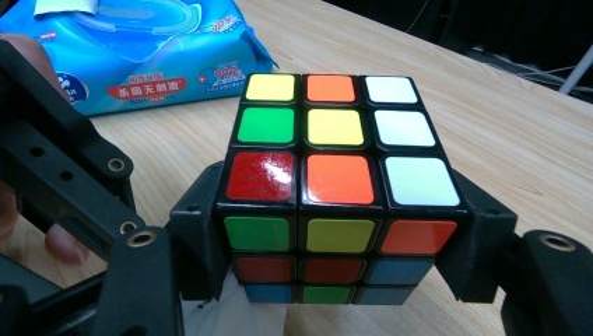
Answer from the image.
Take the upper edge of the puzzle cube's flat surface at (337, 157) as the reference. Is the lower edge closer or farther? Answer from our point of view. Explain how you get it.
Normal (right, down, forward): x=0.02, y=-0.63, z=-0.78
Result: Closer
